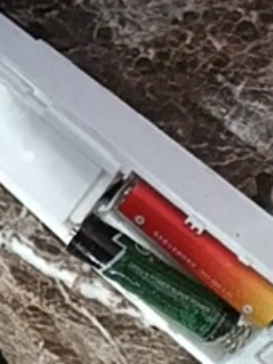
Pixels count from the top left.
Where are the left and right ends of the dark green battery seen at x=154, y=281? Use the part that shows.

x=78, y=229 and x=232, y=332

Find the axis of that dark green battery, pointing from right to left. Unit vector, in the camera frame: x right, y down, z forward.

x=-0.83, y=-0.55, z=0.09

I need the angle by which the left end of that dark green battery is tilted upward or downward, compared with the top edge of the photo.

upward by 34°

